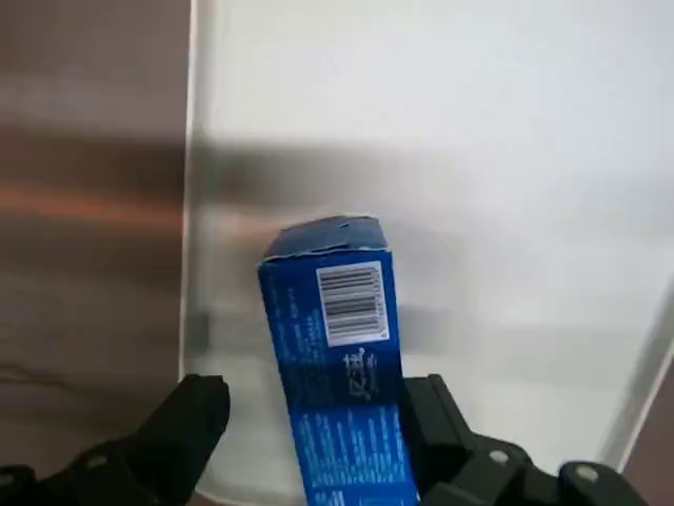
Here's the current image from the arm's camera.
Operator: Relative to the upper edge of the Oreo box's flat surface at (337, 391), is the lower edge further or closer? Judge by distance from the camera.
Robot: Further.
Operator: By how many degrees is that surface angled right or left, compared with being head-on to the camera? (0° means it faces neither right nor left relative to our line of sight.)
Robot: Left by 4 degrees.
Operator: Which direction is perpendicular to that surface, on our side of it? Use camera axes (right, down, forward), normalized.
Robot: (-0.05, 0.29, -0.96)
